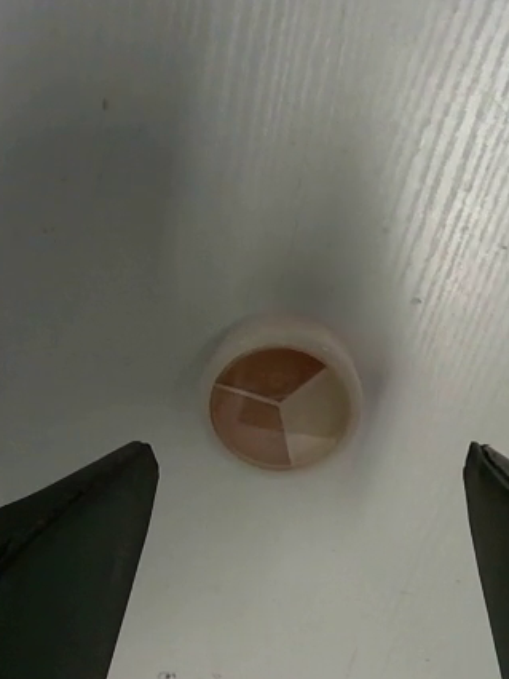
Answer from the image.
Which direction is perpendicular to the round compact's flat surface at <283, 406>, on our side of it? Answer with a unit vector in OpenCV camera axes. x=-0.07, y=0.31, z=-0.95
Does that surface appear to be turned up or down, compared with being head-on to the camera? down
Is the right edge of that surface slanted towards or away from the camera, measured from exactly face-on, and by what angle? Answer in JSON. {"direction": "towards", "degrees": 1}
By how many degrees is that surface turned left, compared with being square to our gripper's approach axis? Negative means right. -4
